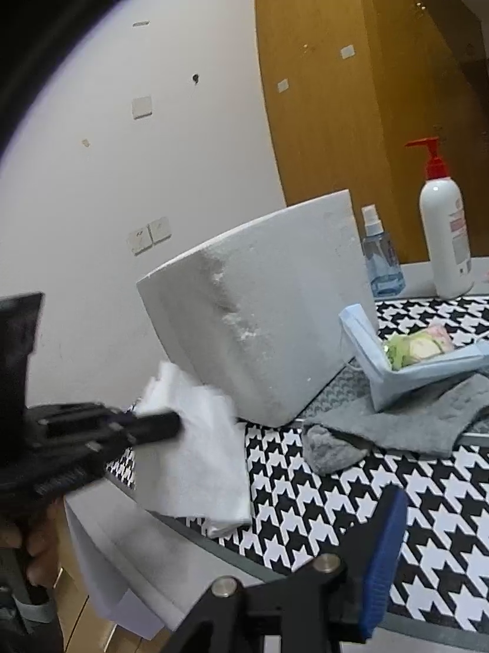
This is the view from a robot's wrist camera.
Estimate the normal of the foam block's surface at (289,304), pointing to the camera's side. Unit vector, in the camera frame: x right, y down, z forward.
(0.56, -0.01, -0.83)
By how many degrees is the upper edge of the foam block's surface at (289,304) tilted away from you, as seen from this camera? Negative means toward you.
3
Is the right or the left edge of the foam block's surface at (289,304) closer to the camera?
Left
